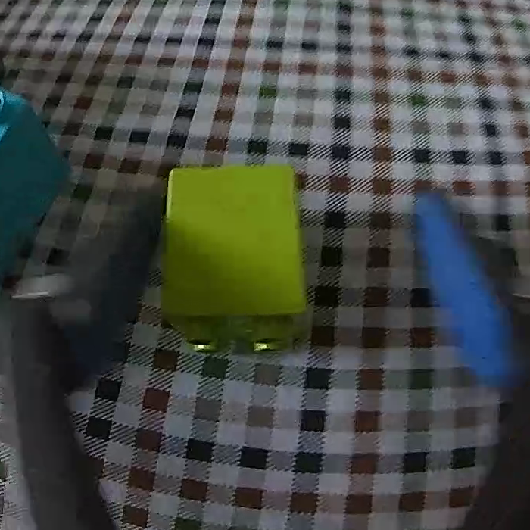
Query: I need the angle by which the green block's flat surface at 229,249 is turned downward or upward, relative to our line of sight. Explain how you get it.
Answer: Normal (right, down, forward): [-0.03, -0.32, -0.95]
Result: 21 degrees upward
